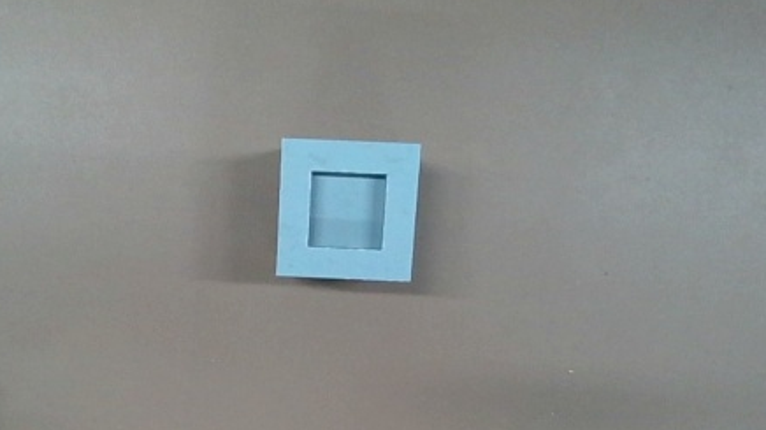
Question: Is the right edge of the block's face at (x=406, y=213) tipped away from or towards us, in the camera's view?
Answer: away from us

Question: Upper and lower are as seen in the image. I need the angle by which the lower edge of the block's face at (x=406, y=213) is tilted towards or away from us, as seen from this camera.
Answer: away from us by 2 deg

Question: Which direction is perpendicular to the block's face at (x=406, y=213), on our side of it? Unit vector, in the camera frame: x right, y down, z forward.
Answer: [0.13, 0.04, -0.99]

